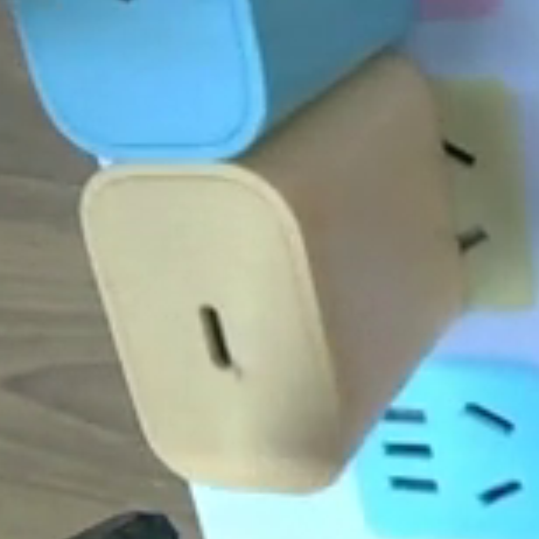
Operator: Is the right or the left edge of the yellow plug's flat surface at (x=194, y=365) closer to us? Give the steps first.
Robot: Normal (right, down, forward): [-0.43, 0.44, -0.79]
Result: The right edge.
